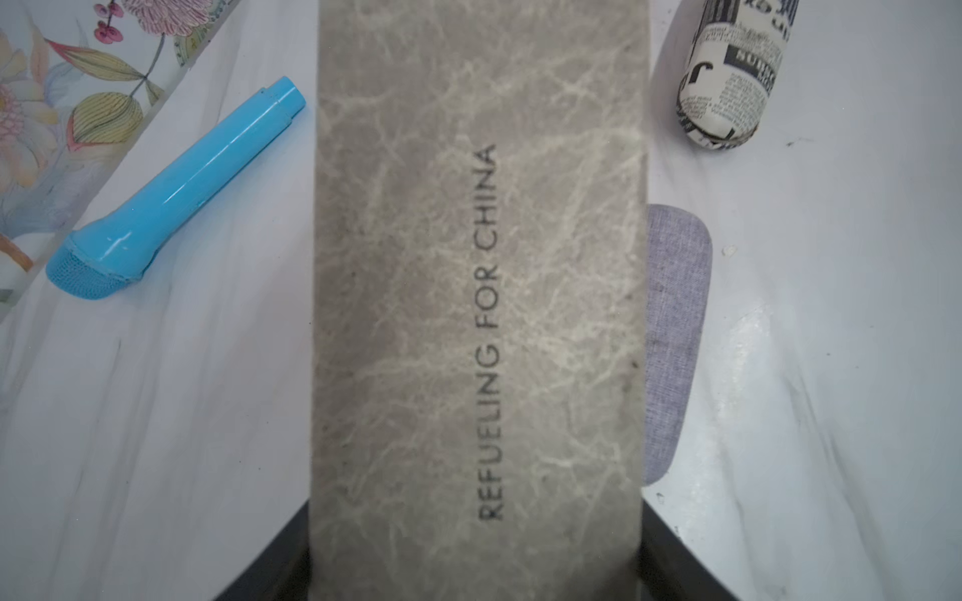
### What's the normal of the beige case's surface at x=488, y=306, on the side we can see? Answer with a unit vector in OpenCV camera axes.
[0.00, 0.04, -1.00]

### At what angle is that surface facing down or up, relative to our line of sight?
Down by 3 deg

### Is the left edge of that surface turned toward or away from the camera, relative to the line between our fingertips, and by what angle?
Away from the camera by 1 deg

